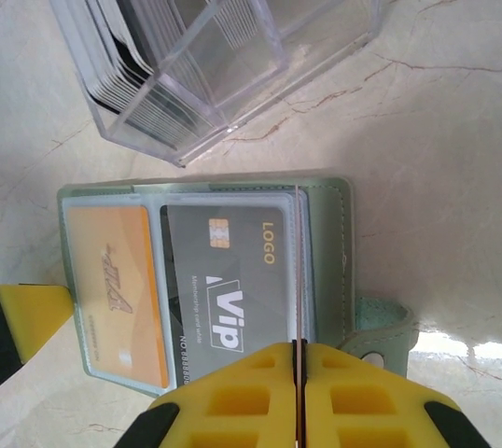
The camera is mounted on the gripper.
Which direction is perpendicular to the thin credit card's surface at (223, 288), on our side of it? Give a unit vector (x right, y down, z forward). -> x=-0.53, y=0.15, z=-0.83
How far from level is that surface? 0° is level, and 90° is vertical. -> 1 degree
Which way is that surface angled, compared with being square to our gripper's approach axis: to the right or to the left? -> To the left
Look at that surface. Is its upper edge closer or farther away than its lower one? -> Closer
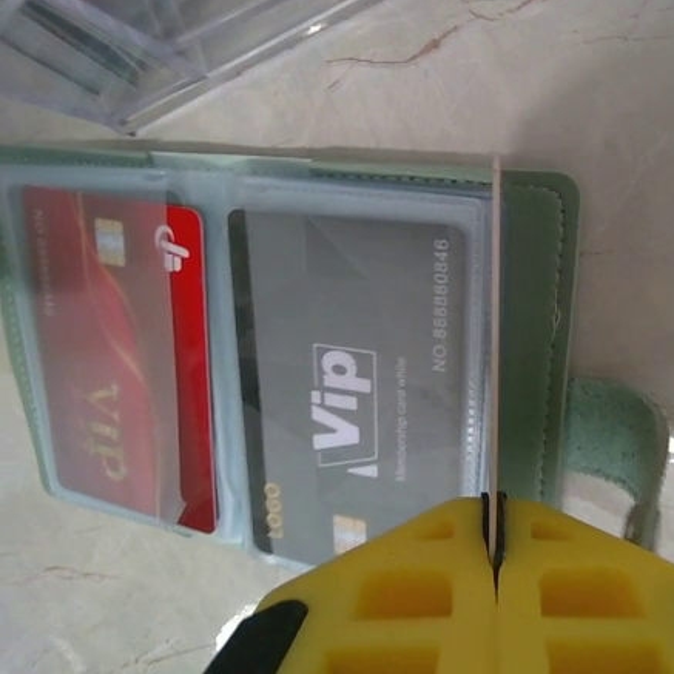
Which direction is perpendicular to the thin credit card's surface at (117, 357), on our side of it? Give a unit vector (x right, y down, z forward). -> x=-0.53, y=0.29, z=-0.80
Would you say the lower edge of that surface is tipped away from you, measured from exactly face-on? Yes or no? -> Yes
